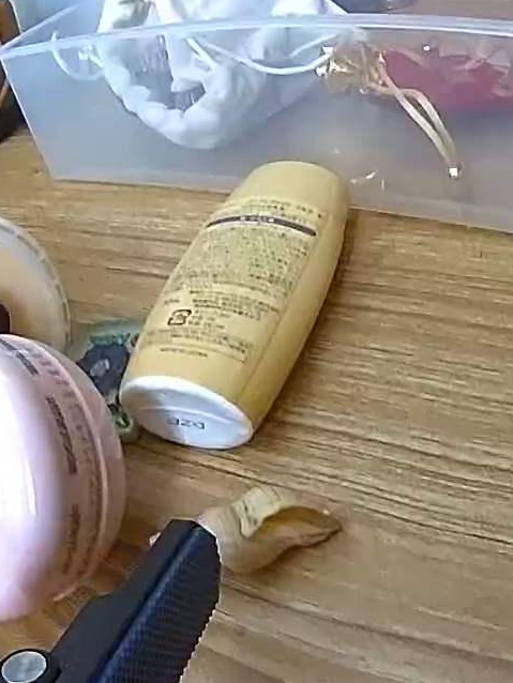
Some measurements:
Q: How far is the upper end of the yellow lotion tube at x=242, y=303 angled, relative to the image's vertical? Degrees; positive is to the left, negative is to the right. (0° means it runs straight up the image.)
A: -26
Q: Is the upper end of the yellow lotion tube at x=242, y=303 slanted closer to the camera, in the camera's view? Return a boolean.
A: false
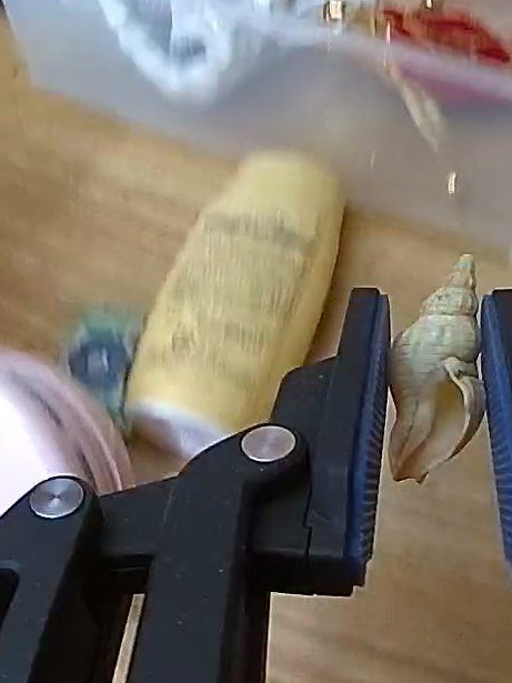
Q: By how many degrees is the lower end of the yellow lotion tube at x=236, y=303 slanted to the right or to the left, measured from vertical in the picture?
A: 26° left
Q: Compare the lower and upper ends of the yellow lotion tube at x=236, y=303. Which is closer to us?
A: lower
